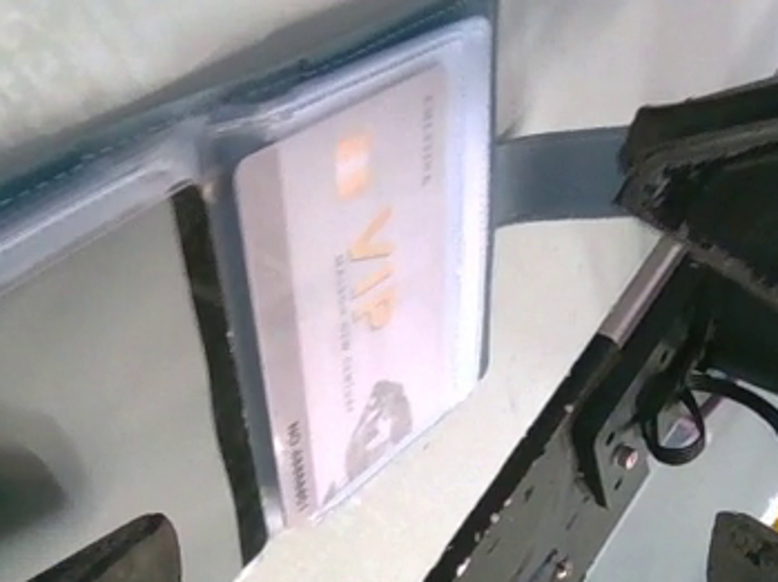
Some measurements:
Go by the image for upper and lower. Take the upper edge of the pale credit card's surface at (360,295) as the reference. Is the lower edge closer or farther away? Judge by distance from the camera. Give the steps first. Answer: Normal (right, down, forward): x=0.77, y=0.33, z=-0.54
Result: farther away
